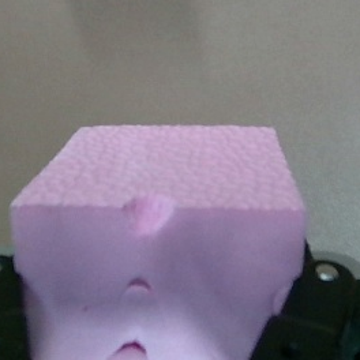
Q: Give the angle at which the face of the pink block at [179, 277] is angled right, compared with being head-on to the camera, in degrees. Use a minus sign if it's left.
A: -1
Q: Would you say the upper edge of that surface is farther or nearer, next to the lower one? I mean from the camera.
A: nearer
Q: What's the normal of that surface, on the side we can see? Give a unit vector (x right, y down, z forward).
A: (-0.02, 0.30, -0.95)
